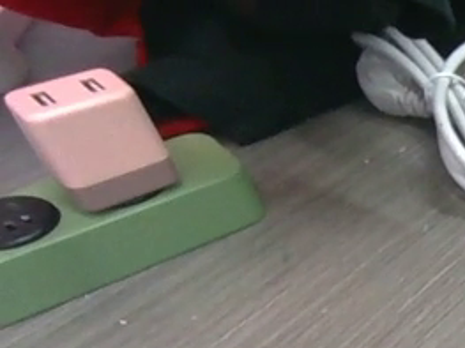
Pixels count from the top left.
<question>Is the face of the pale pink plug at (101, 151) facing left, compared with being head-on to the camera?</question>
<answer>No.</answer>
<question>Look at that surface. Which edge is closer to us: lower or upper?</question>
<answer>The upper edge.</answer>
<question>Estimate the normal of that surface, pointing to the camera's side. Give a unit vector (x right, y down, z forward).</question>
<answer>[0.35, 0.42, -0.84]</answer>
